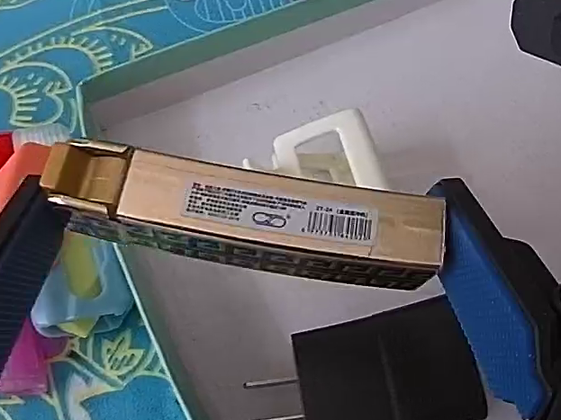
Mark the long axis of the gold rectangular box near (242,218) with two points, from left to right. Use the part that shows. (43,169) and (444,250)
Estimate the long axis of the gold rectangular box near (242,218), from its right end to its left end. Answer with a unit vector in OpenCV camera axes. [-0.98, -0.19, -0.02]
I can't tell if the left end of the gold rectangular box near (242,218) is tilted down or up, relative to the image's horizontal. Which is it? up
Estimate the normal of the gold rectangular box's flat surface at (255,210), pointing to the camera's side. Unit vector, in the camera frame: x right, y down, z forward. [0.07, -0.33, -0.94]
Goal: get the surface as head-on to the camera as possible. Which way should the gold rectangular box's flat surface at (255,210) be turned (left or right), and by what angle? turn it 2 degrees left
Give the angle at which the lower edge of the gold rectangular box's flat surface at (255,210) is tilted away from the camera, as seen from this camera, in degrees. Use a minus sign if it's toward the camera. -19
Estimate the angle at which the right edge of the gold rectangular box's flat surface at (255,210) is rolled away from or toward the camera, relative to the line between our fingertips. 0 degrees
